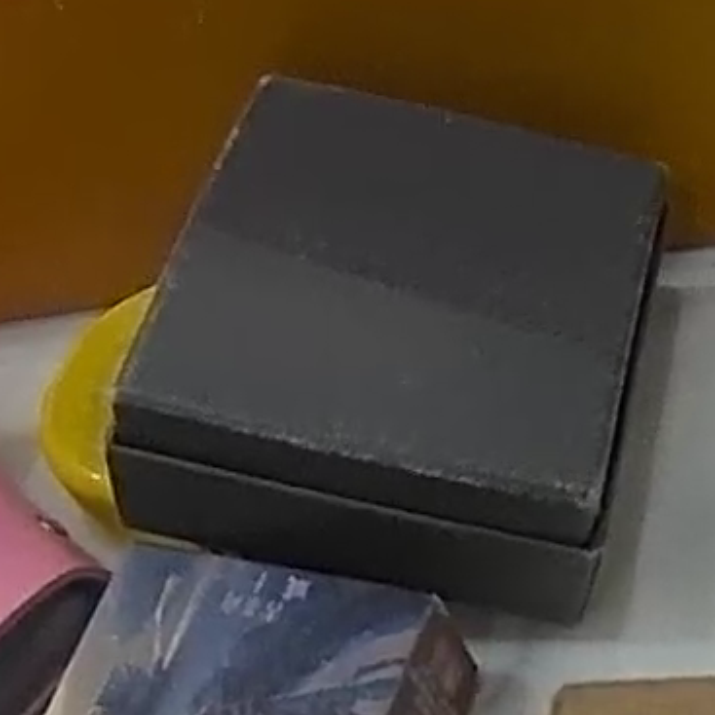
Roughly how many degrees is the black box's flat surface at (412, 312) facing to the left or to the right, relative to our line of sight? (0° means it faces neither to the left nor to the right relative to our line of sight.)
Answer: to the right by 4 deg
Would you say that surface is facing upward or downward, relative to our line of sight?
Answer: upward
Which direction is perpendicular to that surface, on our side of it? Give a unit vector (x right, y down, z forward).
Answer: [0.02, -0.61, -0.79]
